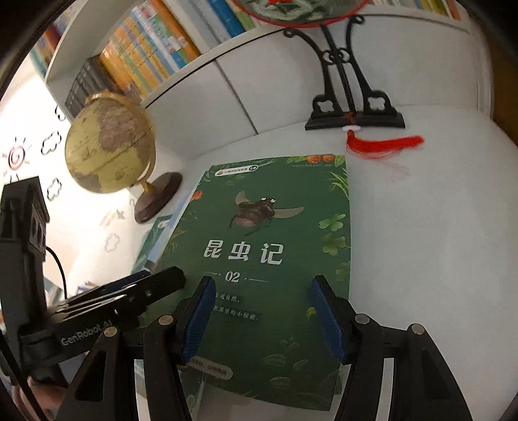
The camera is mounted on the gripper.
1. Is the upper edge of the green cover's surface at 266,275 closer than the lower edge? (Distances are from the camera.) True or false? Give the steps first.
Normal (right, down, forward): [-0.31, -0.65, -0.70]
Result: False.
